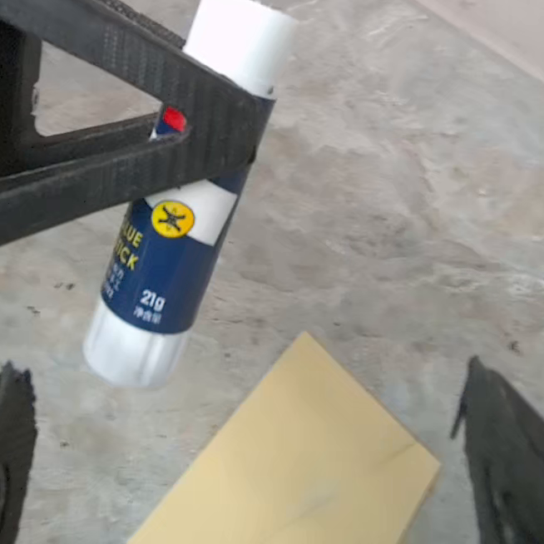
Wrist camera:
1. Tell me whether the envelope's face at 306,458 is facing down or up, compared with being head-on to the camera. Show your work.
Normal (right, down, forward): (0.16, -0.47, -0.86)
Result: up
